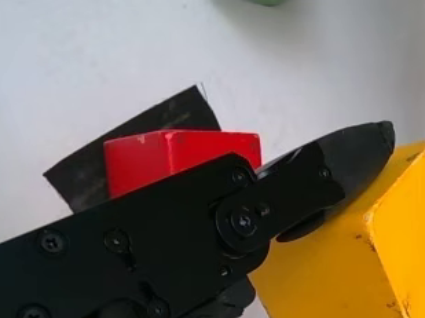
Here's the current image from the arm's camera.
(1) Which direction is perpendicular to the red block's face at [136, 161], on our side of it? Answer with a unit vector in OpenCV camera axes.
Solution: x=-0.79, y=0.03, z=-0.61
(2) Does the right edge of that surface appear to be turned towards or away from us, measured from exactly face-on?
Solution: towards
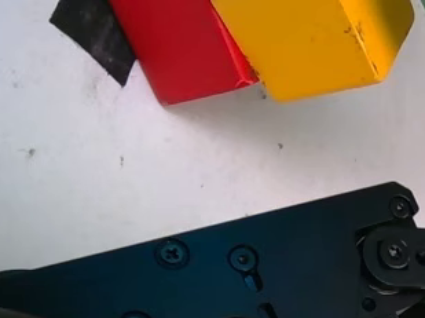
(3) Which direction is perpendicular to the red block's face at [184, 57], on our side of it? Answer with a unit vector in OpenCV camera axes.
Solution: x=-0.68, y=0.40, z=-0.61
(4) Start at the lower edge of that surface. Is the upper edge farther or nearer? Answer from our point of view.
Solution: nearer
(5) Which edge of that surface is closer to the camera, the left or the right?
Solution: right
